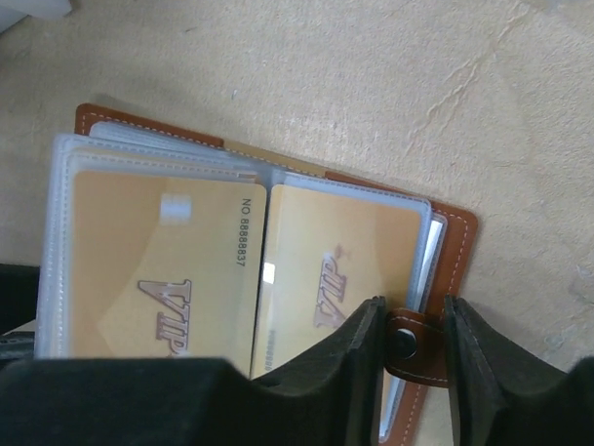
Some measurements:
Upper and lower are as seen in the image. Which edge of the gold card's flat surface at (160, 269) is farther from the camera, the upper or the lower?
Lower.
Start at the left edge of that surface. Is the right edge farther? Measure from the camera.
Yep.
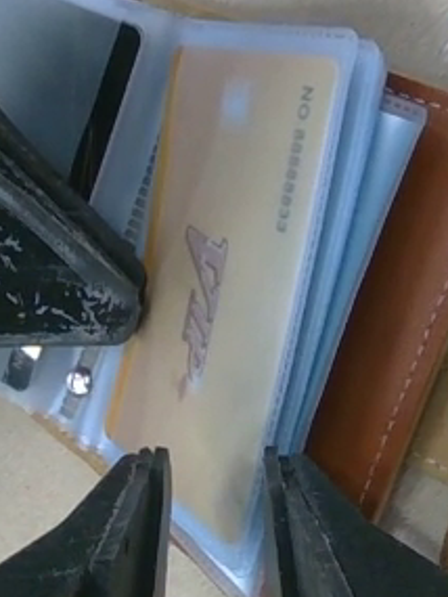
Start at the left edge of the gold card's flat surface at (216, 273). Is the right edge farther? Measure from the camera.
Nope.
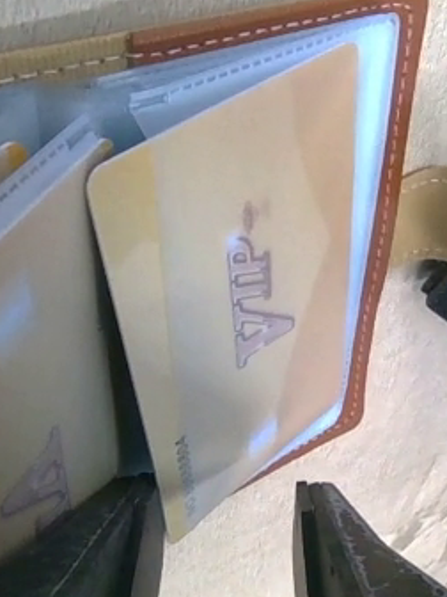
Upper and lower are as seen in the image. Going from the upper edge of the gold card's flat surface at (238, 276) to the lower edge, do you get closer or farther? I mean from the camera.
Farther.
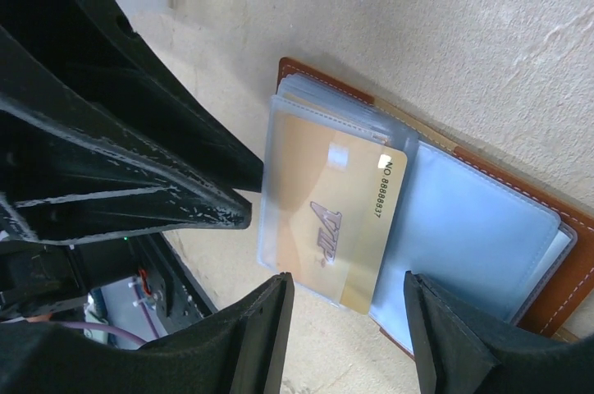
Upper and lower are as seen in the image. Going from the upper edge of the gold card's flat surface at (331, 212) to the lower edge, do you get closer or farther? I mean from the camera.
Farther.
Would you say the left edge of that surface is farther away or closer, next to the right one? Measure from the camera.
Farther away.
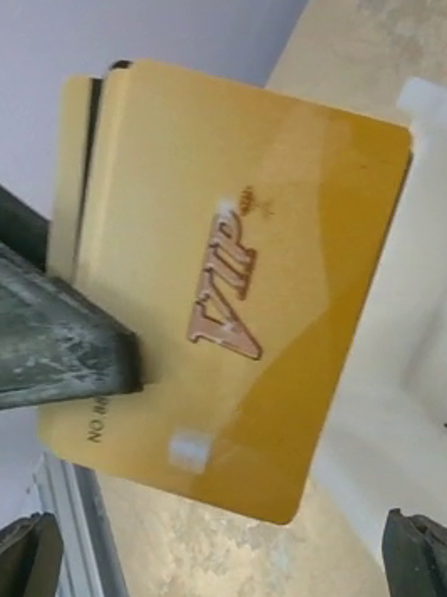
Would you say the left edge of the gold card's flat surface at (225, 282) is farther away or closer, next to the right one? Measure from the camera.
Farther away.
